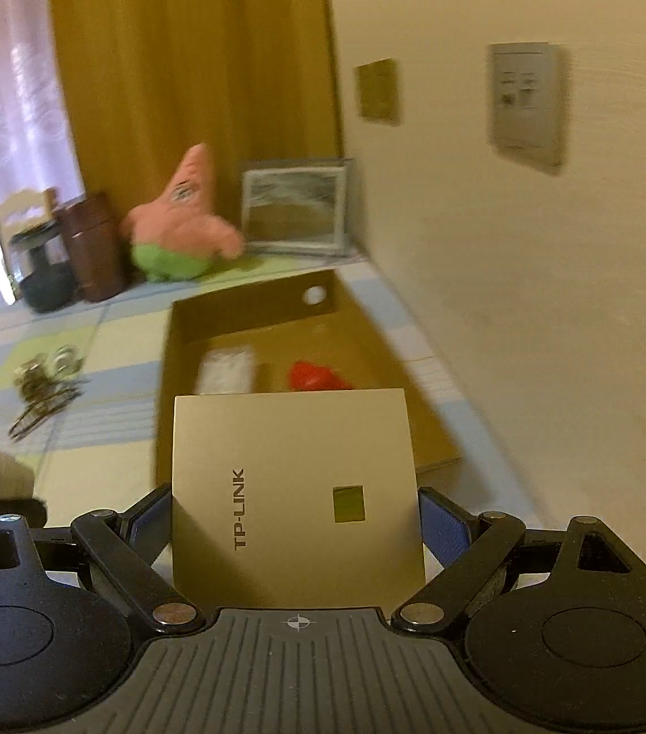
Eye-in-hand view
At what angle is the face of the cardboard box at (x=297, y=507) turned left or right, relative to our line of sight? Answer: 3° right
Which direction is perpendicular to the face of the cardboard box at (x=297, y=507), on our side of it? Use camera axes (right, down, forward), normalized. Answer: (0.10, -0.42, -0.90)
